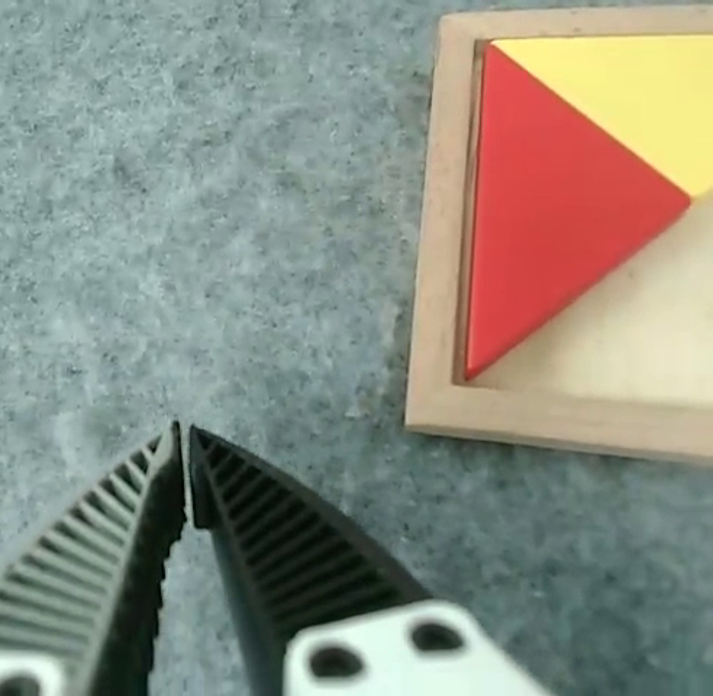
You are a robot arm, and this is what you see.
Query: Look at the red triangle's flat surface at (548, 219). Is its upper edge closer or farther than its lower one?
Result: Farther
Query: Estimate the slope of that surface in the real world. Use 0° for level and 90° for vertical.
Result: 1°
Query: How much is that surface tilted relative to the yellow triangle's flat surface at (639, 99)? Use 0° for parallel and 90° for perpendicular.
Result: 1°
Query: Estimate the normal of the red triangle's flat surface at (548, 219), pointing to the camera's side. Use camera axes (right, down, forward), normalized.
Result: (-0.05, -0.32, -0.94)
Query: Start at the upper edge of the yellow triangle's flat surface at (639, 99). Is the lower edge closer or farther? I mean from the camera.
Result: Closer
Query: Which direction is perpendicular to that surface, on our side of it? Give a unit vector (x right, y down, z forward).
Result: (-0.05, -0.30, -0.95)
